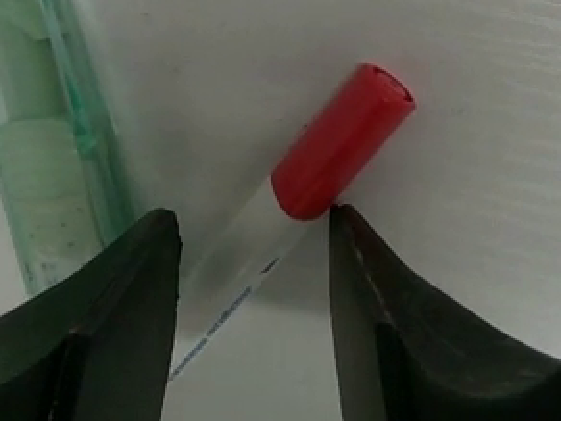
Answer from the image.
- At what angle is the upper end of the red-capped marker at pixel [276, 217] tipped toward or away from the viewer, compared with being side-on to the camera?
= Toward by 38 deg
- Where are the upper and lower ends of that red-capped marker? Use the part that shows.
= [394, 77] and [153, 363]
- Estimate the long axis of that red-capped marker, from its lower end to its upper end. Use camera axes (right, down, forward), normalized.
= (0.53, -0.63, -0.57)
